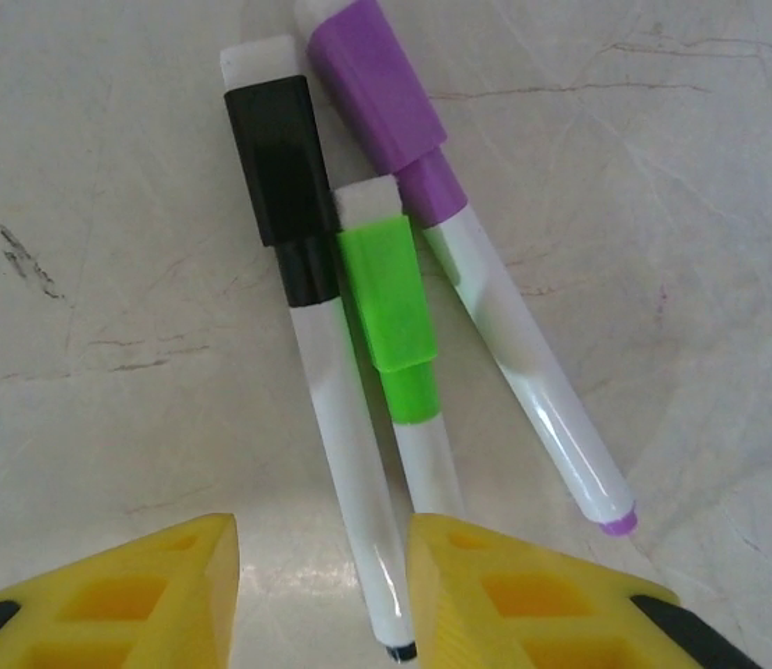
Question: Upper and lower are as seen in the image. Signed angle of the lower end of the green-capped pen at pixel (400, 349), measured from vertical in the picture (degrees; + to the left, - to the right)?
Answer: -14

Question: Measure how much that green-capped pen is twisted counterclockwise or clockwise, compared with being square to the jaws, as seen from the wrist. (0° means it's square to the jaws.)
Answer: 16° CCW

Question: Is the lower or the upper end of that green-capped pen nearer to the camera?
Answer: upper

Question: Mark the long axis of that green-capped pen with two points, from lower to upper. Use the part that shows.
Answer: (443, 521) and (357, 183)

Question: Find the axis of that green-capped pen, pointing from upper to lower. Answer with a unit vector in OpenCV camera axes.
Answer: [0.24, 0.92, 0.32]

